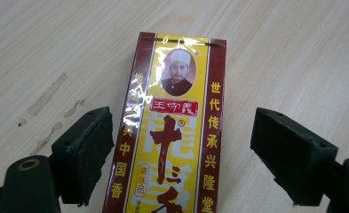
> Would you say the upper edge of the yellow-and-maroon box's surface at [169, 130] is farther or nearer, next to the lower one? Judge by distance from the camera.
farther
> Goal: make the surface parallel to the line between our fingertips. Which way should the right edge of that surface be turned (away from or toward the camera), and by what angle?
turn it away from the camera by 1°
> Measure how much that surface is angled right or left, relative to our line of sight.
0°
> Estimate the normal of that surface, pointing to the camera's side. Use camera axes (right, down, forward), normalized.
x=0.03, y=-0.29, z=-0.96
